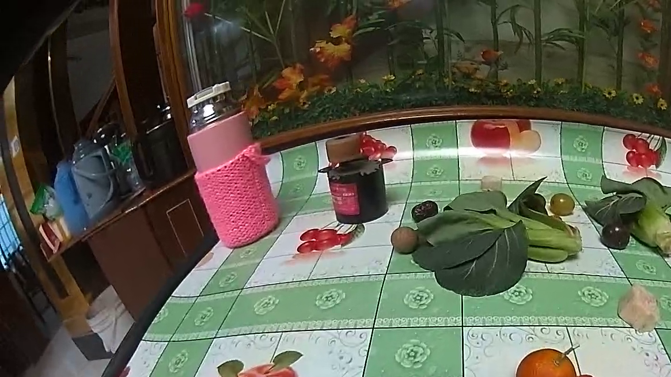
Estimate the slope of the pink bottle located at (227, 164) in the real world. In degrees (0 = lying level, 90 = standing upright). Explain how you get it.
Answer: Ends: lower (249, 243); upper (212, 85)
Axis, upper to lower (right, down, forward): x=0.21, y=0.96, z=0.20
Up: x=-0.22, y=-0.92, z=-0.31
Result: 83°
